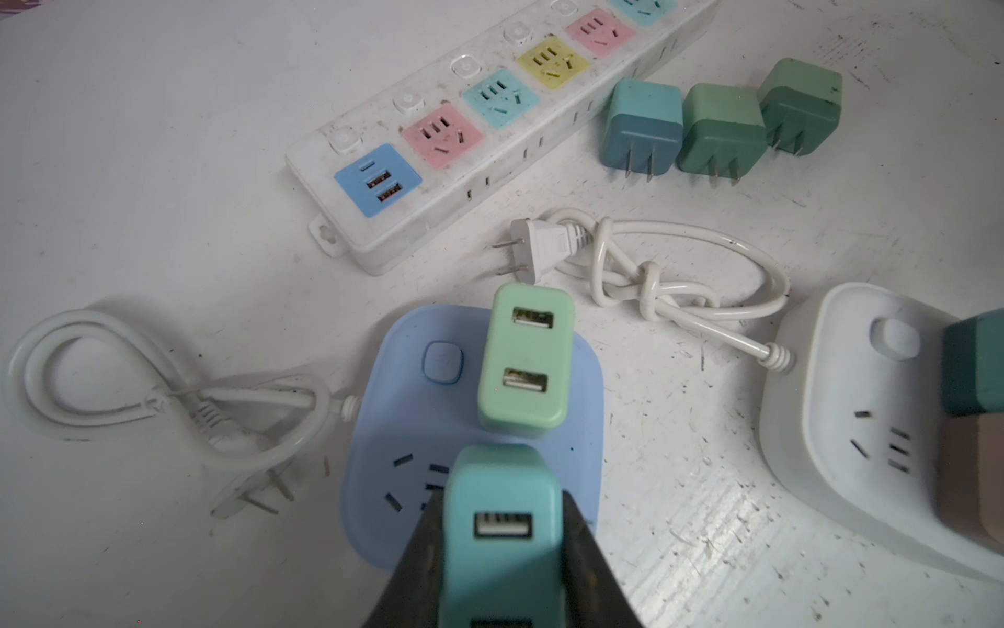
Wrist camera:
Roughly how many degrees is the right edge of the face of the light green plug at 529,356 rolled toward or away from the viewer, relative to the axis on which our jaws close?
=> 0 degrees
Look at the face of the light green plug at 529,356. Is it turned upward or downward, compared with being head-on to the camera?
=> upward
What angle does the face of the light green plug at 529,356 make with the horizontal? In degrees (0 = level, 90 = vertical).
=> 1 degree
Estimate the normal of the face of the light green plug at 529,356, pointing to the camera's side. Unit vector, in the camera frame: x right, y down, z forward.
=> x=0.02, y=-0.34, z=-0.94
